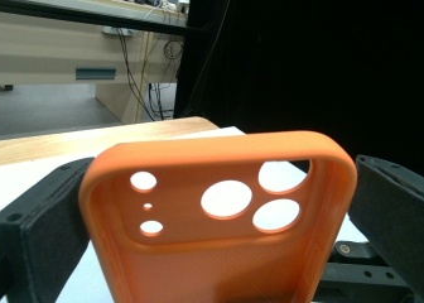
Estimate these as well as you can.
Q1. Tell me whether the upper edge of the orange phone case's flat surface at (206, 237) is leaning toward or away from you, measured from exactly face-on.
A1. toward me

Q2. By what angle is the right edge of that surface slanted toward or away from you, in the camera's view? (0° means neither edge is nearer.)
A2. 7° away from me

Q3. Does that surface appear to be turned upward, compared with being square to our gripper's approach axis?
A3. no

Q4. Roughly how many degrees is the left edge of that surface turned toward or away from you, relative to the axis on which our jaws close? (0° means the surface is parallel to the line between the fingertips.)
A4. 3° toward me

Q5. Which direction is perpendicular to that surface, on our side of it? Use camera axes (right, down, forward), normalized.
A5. x=0.10, y=0.53, z=-0.84

